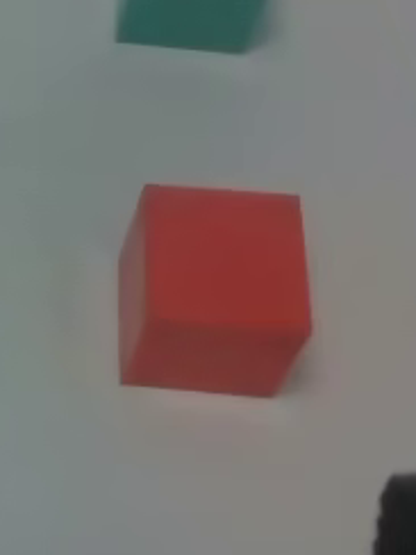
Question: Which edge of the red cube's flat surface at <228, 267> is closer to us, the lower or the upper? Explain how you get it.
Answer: Normal (right, down, forward): [0.18, -0.48, -0.86]
Result: Lower

